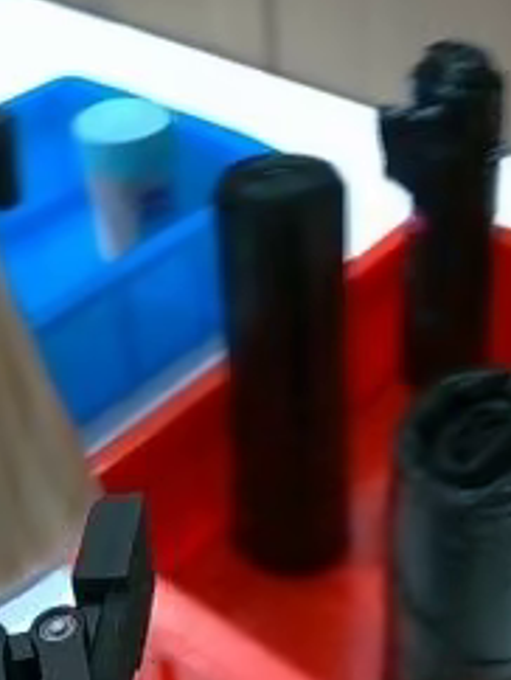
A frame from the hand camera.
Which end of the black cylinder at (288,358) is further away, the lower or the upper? lower
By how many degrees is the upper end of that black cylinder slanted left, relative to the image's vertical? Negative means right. 1
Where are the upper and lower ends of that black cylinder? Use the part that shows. (283,155) and (294,572)
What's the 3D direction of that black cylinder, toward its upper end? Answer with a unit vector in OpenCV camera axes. [-0.04, -0.80, -0.59]
